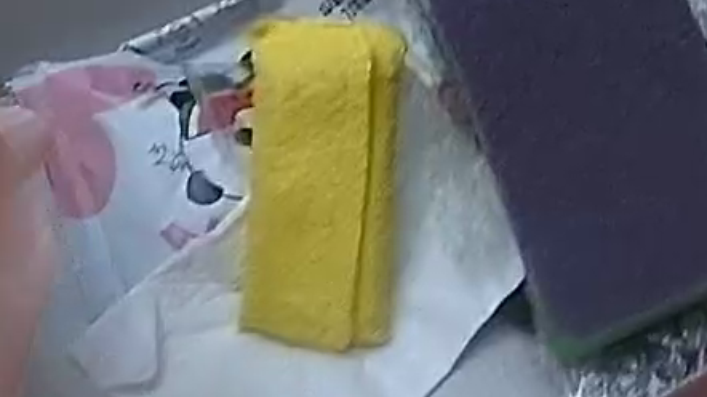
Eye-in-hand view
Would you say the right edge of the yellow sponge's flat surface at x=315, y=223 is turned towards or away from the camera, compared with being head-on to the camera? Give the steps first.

Normal (right, down, forward): x=-0.14, y=0.36, z=-0.92
Result: towards

